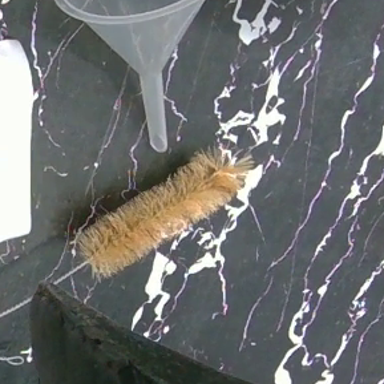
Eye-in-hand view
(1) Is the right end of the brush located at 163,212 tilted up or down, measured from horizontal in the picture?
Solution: up
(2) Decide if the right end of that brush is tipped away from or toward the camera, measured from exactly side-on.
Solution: away
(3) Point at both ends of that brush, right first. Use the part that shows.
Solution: 249,156 and 86,261
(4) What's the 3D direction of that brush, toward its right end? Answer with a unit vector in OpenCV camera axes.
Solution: [0.70, -0.49, 0.52]
